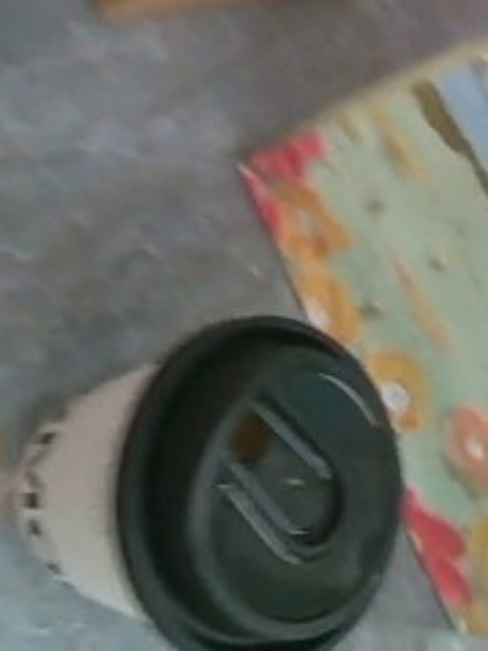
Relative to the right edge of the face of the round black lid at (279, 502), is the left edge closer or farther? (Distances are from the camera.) Closer.
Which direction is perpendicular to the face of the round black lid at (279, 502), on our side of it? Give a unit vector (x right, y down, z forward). (0.56, -0.07, -0.83)
